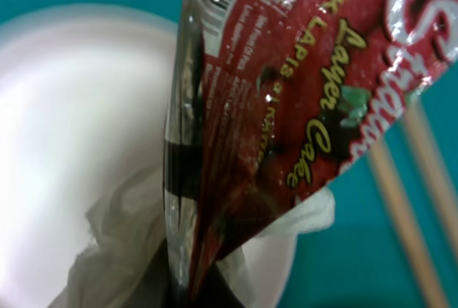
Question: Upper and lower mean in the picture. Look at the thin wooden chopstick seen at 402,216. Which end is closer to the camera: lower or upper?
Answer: Upper

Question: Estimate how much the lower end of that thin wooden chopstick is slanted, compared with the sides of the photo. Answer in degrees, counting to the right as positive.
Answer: 22

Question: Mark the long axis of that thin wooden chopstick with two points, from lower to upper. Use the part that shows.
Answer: 439,307 and 374,142

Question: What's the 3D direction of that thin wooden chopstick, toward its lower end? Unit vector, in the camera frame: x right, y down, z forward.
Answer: [0.37, 0.92, 0.10]

